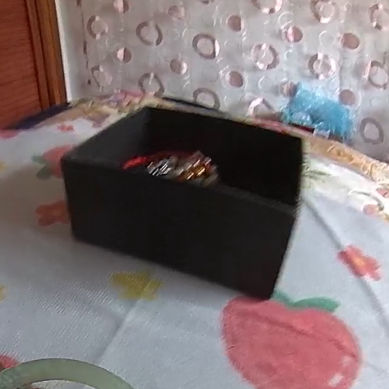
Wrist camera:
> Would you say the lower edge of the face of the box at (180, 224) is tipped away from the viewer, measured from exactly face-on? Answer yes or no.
yes
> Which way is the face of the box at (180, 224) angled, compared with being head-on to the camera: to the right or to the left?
left
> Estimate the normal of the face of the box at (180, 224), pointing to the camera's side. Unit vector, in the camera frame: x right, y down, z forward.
x=-0.29, y=0.43, z=-0.85
